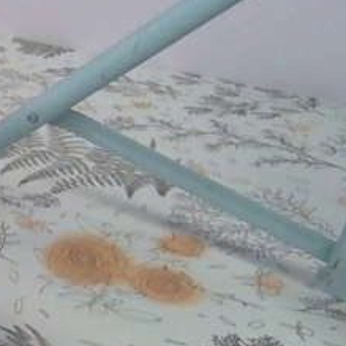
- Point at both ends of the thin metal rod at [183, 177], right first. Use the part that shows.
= [332, 253] and [60, 113]
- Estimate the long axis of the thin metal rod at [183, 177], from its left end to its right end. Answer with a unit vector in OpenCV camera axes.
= [0.82, 0.51, 0.27]
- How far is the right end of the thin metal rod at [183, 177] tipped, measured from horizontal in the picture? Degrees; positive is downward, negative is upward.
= 27
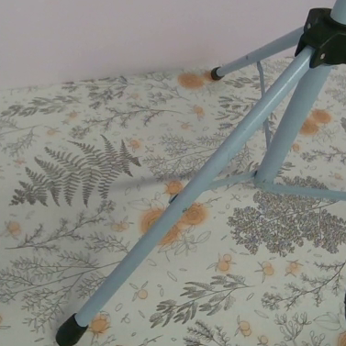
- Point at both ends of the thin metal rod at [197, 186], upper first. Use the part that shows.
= [314, 50] and [77, 323]
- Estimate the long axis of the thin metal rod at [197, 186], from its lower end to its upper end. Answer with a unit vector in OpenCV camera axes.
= [0.64, -0.75, -0.18]
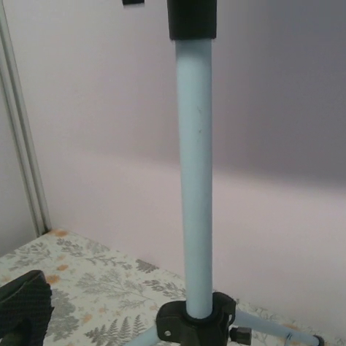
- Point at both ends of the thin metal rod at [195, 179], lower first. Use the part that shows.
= [200, 318] and [191, 40]
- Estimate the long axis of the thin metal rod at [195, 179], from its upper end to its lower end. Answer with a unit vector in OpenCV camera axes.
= [0.06, 0.92, 0.39]
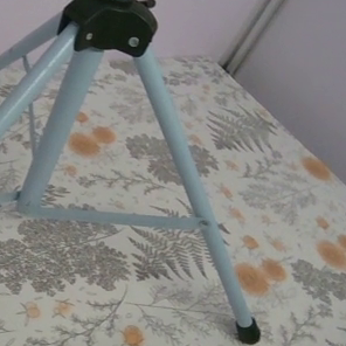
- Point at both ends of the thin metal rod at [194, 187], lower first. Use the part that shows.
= [246, 326] and [142, 50]
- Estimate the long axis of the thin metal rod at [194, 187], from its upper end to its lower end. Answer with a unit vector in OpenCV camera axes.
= [0.31, 0.78, 0.54]
